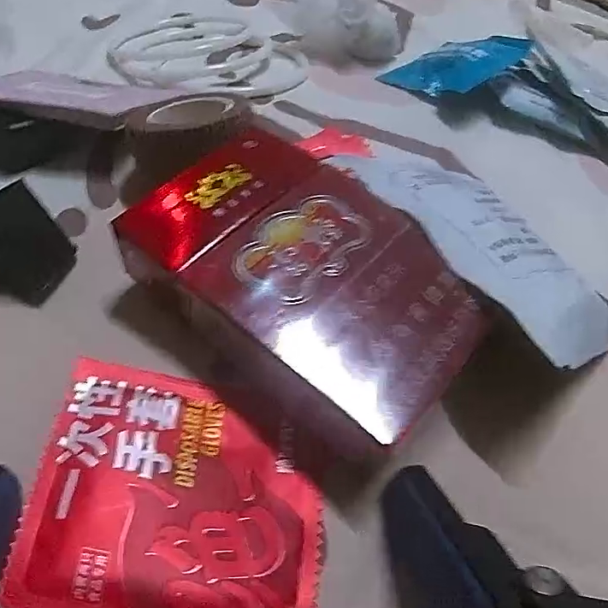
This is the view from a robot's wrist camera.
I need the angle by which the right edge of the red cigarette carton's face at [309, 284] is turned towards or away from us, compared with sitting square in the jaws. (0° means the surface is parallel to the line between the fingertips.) Towards by 6°.
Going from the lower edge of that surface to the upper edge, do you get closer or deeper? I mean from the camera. Deeper.
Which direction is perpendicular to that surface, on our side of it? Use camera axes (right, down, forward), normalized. (0.05, -0.57, -0.82)
